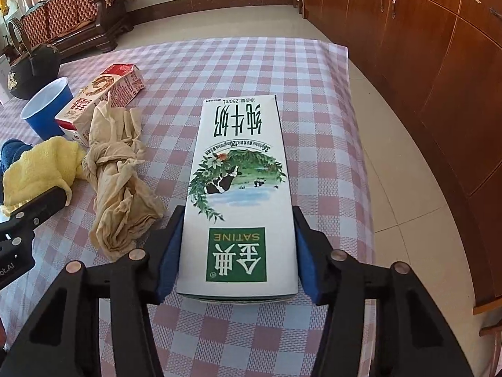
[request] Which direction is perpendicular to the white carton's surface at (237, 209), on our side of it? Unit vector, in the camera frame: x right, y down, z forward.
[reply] [-0.05, -0.49, -0.87]
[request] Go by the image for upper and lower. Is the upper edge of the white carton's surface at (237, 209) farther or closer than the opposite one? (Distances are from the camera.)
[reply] farther
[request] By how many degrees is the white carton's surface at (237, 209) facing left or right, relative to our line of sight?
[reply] left by 6 degrees
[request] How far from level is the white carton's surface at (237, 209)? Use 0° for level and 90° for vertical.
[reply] 1 degree
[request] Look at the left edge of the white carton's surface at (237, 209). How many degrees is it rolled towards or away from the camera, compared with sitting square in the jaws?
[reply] away by 6 degrees
